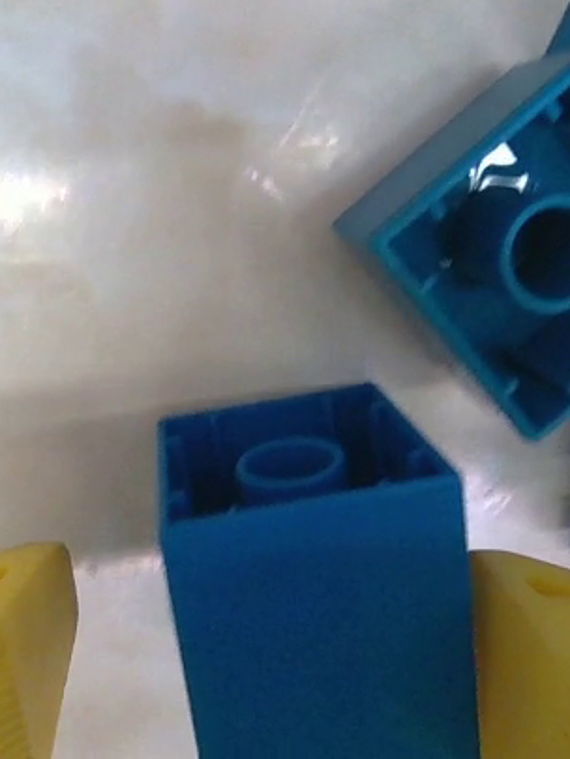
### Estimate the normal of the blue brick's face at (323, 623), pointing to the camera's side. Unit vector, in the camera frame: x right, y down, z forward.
(0.12, 0.25, -0.96)

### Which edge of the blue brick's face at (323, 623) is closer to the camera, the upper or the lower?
Upper

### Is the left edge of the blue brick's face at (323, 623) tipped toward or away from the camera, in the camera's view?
Toward

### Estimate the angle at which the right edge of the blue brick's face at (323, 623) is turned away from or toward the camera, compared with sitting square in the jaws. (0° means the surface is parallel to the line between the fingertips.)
6° away

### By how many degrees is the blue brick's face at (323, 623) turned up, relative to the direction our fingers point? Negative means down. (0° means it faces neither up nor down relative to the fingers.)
16

